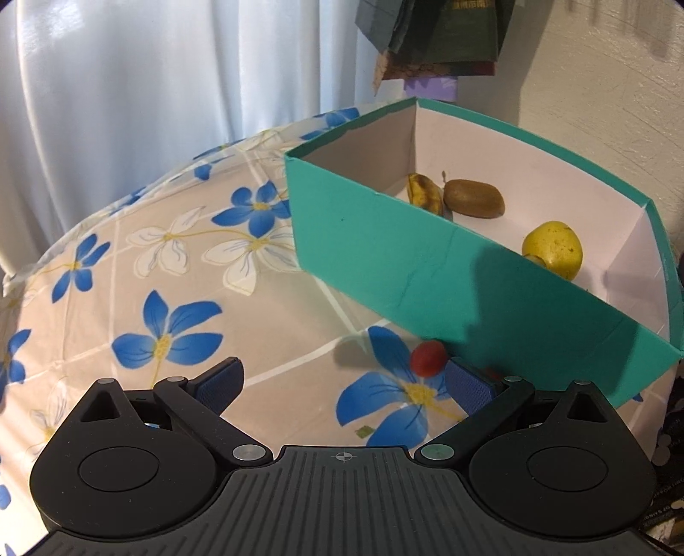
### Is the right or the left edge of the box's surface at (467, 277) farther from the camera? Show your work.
Normal (right, down, forward): [-0.60, 0.60, -0.52]
Result: Left.

